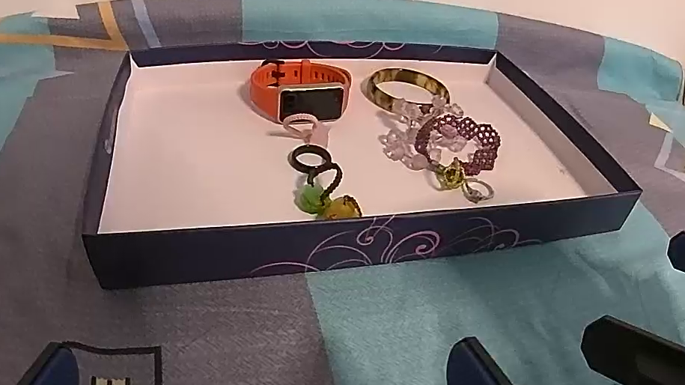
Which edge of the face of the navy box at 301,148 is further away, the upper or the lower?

upper

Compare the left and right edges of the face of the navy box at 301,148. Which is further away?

right

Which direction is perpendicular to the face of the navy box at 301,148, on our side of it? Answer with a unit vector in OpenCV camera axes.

[0.15, -0.75, -0.65]

